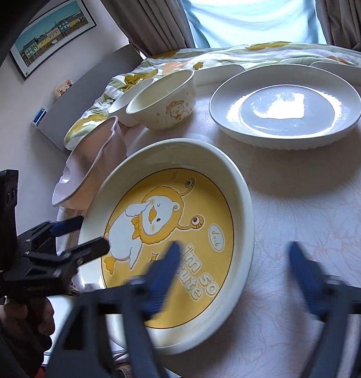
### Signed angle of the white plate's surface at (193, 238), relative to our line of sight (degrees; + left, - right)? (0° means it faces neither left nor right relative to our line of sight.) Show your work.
Normal (right, down, forward): [-0.51, -0.50, -0.70]
Result: 29

